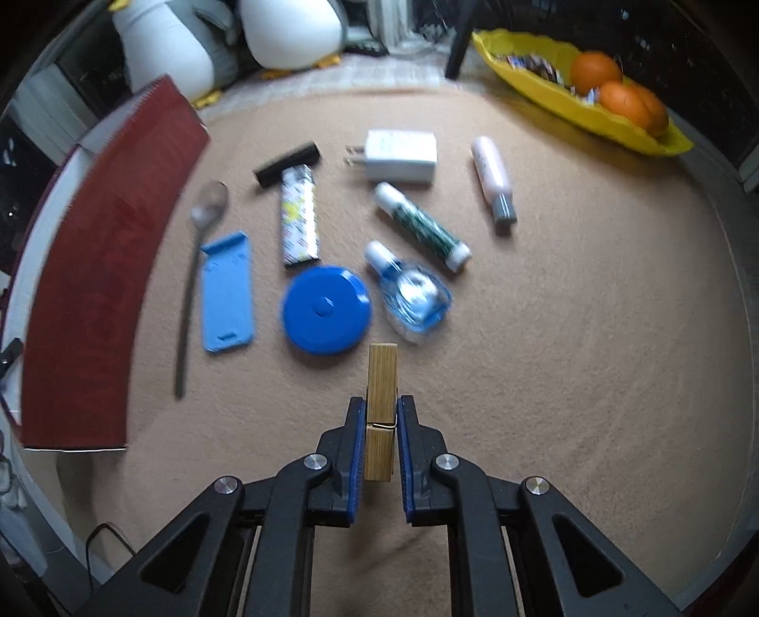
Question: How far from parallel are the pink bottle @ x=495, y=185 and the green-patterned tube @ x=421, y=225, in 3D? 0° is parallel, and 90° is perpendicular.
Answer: 39 deg

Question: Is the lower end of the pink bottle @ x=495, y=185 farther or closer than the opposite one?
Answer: closer

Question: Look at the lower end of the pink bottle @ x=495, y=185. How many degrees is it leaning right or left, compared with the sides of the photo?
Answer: 16 deg right

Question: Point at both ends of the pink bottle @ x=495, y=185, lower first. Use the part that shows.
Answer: x=508, y=235 and x=480, y=136

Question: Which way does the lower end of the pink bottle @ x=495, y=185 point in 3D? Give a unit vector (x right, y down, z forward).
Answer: (0.05, 0.98, -0.21)

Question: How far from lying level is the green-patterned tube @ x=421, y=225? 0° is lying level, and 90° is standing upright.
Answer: 0 deg

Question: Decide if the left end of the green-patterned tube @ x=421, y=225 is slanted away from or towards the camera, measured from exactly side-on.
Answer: away

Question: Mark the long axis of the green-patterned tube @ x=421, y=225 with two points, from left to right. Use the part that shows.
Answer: x=374, y=188 and x=465, y=265

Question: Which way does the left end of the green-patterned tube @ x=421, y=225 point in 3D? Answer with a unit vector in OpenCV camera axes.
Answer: (-0.66, -0.70, 0.29)

